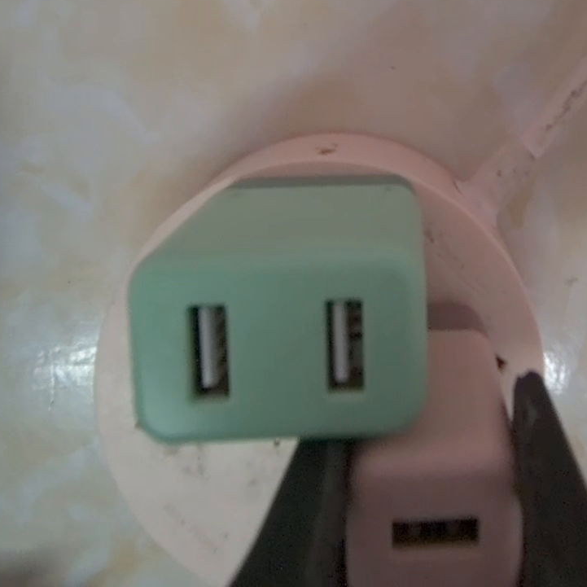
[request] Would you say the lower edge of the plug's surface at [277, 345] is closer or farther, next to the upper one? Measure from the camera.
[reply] Farther.
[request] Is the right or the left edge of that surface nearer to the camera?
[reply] Right.
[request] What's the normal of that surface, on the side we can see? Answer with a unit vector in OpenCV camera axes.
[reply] [-0.18, 0.34, -0.92]
